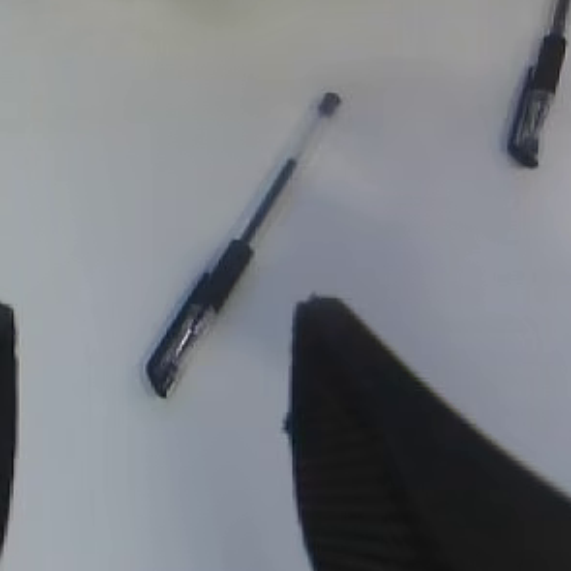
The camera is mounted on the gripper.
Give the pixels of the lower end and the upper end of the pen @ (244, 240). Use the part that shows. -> (150, 389) and (336, 94)
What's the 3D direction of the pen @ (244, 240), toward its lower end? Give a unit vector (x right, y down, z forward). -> x=-0.46, y=0.78, z=-0.43
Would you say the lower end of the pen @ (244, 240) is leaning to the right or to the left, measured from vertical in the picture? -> left
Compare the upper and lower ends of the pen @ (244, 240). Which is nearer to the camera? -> lower
